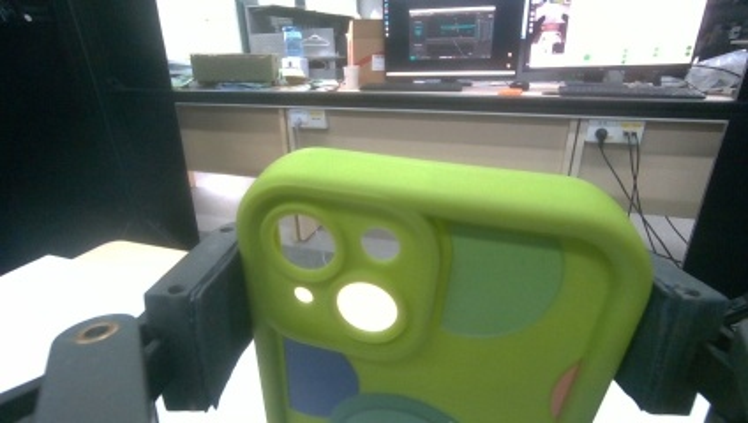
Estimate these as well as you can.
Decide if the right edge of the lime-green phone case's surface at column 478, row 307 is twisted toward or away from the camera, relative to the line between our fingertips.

toward

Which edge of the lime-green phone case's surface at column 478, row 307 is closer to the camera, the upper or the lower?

upper

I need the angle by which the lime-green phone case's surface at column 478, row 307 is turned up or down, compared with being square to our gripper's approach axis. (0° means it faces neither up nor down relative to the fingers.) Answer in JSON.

{"direction": "down", "degrees": 3}

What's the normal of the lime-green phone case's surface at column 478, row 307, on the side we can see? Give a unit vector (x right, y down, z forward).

(-0.18, 0.35, -0.92)

